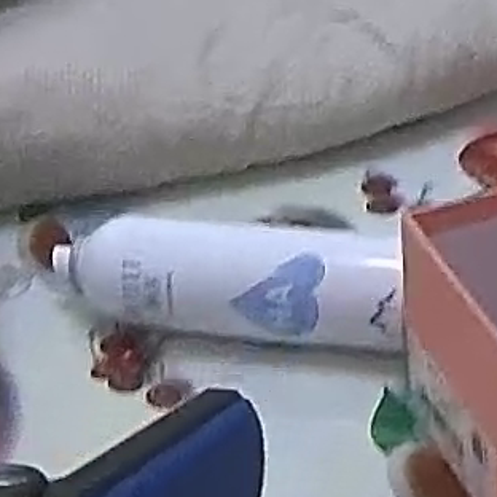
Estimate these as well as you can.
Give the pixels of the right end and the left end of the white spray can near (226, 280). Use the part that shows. (406, 299) and (48, 258)
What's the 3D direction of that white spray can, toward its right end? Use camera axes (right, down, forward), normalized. x=0.96, y=0.09, z=-0.27
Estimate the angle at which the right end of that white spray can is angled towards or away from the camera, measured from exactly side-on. 17 deg towards
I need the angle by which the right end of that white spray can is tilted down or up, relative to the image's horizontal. 6 deg down
